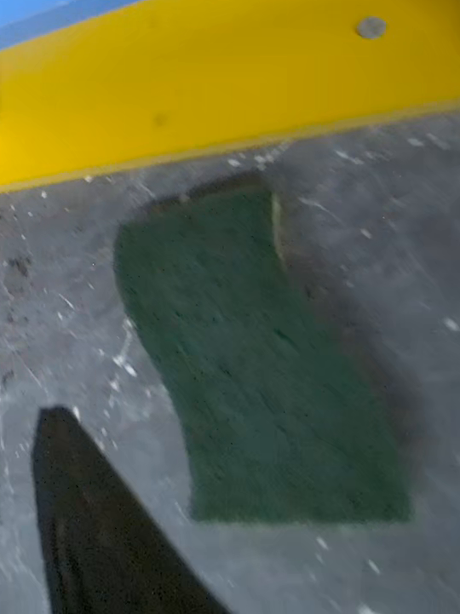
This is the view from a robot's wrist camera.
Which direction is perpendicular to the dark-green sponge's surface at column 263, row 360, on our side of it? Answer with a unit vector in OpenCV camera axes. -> [-0.20, -0.11, -0.97]
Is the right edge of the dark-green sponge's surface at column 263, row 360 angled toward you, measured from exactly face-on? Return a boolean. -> true
